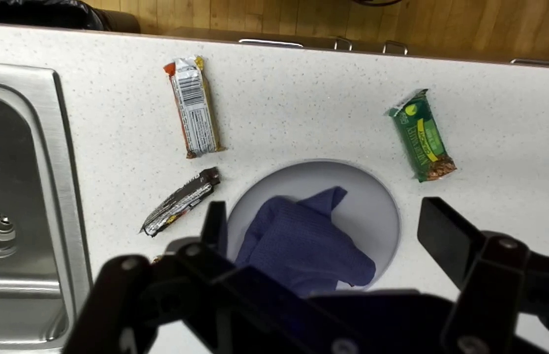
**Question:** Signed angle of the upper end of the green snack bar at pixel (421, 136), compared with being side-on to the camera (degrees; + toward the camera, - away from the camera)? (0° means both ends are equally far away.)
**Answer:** 30

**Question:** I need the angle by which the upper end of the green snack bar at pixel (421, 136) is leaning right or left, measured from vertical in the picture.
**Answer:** 19 deg left

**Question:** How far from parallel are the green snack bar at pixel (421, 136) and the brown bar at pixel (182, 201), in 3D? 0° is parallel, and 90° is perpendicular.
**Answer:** 79 deg

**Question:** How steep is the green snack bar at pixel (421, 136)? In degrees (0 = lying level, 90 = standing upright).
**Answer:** 1 deg

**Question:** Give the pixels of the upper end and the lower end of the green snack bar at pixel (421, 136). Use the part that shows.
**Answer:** (406, 95) and (436, 178)

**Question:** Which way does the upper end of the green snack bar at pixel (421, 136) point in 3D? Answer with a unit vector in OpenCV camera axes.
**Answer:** (-0.45, -0.78, -0.44)

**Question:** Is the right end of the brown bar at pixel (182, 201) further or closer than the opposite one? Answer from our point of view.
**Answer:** Closer

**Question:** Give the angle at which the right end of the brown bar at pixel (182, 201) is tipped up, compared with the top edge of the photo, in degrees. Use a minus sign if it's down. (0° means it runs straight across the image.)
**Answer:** 40

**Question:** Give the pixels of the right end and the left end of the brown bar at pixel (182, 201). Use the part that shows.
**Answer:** (219, 170) and (142, 234)

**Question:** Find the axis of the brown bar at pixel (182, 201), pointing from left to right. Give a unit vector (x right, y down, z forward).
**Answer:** (0.77, -0.61, -0.17)

